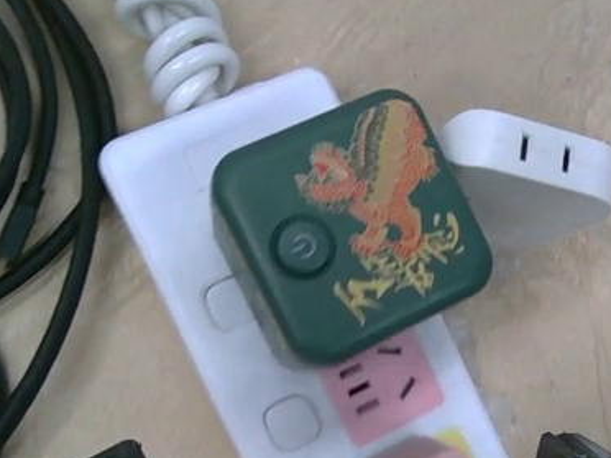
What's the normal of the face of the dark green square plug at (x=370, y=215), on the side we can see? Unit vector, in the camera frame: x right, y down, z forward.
[0.10, -0.20, -0.97]
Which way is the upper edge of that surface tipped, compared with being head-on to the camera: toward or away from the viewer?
Away from the viewer.
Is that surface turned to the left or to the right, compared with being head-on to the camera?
To the right.
